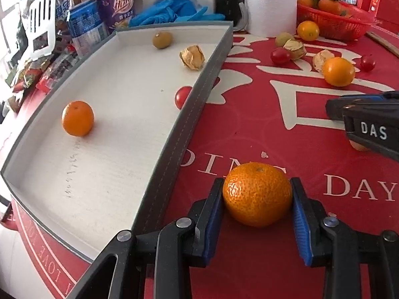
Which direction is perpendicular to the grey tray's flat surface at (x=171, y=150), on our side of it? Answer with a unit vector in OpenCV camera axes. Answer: [0.95, 0.16, -0.26]
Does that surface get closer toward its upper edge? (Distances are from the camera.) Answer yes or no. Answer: Yes.
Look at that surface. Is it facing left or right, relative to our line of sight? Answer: Right.
